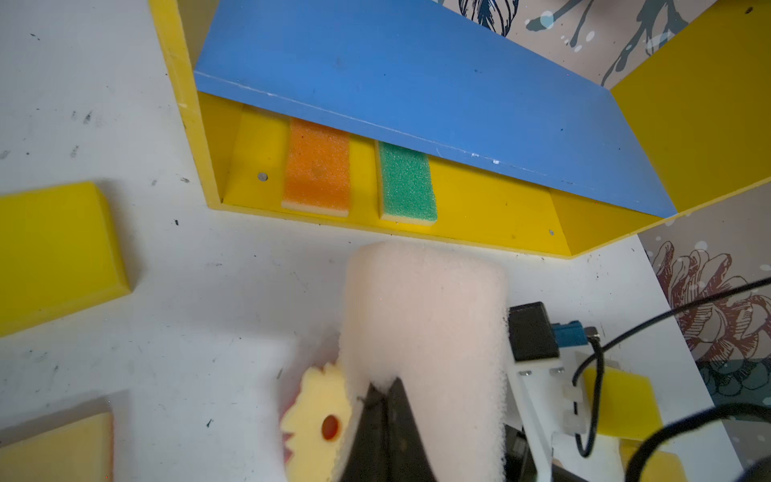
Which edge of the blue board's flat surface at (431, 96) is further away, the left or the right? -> right
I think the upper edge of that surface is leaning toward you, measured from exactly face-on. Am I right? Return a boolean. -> false
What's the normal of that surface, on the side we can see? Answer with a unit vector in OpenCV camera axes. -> (0.38, -0.39, -0.84)
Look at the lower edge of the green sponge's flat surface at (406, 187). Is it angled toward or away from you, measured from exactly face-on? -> toward
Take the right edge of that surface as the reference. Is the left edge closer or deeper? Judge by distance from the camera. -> closer
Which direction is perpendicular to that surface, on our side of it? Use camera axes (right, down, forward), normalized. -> (0.36, -0.39, -0.85)
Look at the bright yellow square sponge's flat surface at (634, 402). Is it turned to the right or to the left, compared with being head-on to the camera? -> right
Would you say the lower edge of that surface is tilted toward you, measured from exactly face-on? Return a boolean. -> true
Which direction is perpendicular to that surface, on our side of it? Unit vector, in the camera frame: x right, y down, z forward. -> (0.34, -0.40, -0.85)
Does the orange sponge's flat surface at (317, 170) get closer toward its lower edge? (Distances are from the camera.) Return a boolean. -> true
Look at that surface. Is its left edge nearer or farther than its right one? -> nearer
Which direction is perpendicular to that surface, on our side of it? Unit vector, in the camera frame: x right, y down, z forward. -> (0.39, -0.38, -0.84)
